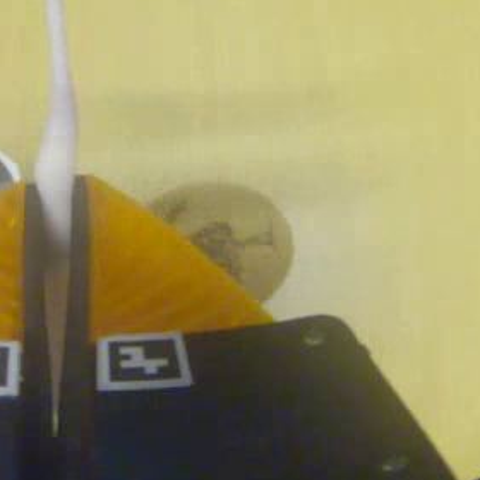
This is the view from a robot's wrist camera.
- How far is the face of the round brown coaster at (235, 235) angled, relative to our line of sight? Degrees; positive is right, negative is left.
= 5
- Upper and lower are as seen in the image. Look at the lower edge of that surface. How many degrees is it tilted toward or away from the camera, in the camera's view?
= Toward the camera by 10°
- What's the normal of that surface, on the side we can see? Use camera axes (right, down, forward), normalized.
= x=0.09, y=-0.17, z=-0.98
